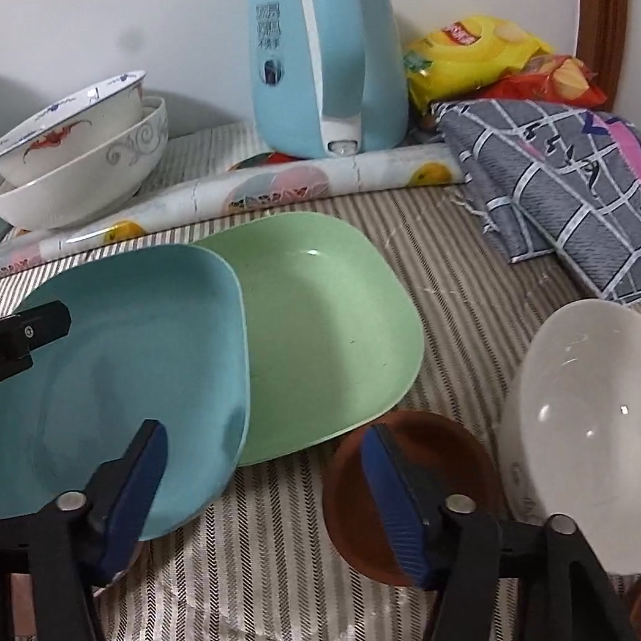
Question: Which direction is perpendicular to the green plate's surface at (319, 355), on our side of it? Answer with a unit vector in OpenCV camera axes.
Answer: [-0.05, -0.58, -0.81]

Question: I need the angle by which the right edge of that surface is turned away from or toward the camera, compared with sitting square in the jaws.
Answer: Toward the camera by 10 degrees

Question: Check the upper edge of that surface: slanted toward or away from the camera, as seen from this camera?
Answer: Away from the camera

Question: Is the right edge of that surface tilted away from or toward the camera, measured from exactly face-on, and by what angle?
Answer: Toward the camera by 3 degrees

